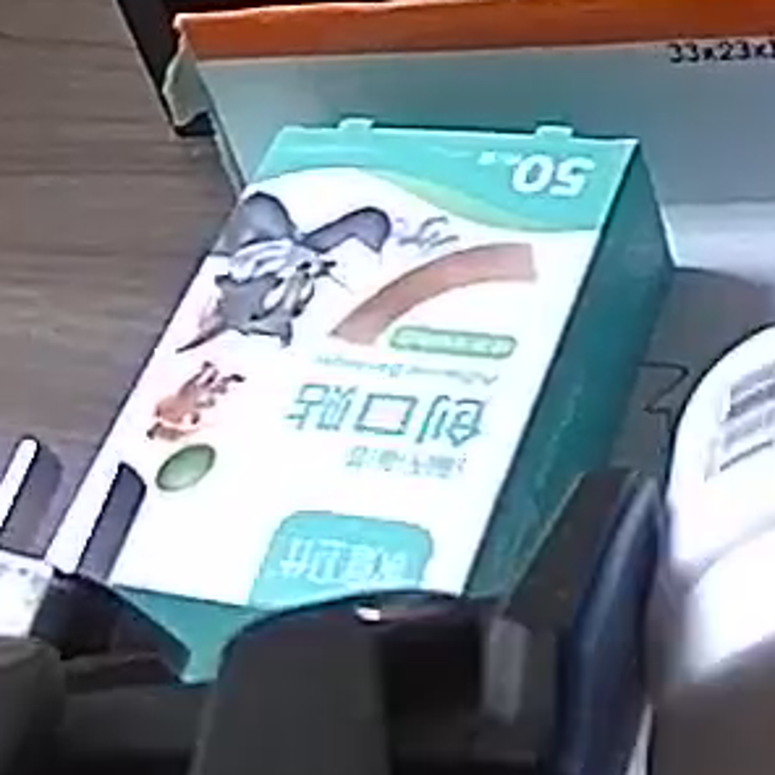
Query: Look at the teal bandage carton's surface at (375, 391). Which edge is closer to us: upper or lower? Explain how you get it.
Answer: Normal (right, down, forward): (-0.30, -0.64, -0.71)
Result: lower
